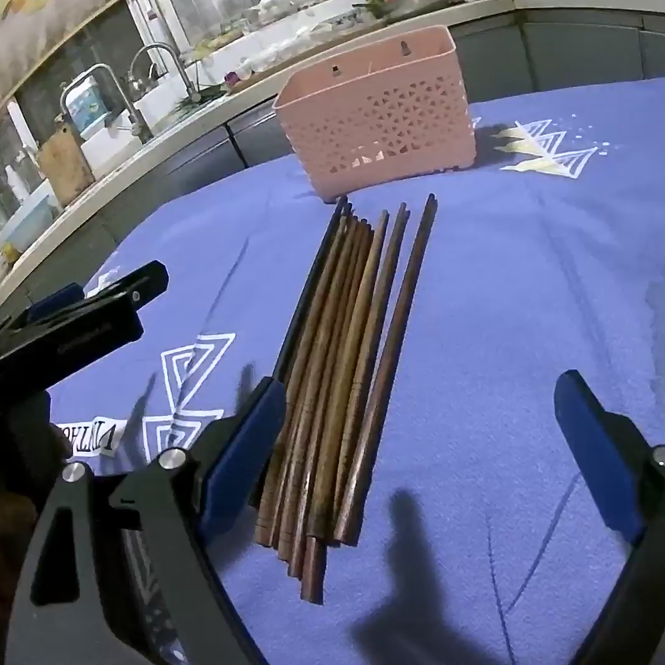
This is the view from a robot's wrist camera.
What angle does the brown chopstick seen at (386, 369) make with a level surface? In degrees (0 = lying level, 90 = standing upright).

1 degree.

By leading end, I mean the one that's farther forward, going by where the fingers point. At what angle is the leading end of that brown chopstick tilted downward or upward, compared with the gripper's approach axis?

33 degrees up.

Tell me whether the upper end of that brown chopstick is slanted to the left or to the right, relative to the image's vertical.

Right.

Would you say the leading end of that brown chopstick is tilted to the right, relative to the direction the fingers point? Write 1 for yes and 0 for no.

1

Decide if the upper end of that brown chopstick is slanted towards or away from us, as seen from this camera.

Away.

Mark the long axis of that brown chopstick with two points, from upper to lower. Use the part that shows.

(432, 194) and (342, 542)

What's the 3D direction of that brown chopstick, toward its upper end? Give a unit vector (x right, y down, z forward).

(0.31, -0.81, 0.50)

